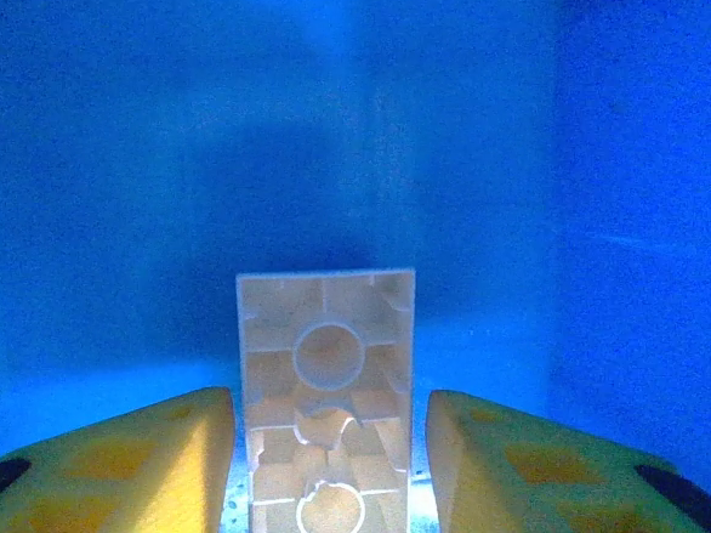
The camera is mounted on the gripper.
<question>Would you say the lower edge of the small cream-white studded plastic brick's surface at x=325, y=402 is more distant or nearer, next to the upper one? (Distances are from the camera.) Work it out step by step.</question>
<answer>Normal (right, down, forward): x=0.15, y=0.18, z=-0.97
Result: more distant</answer>
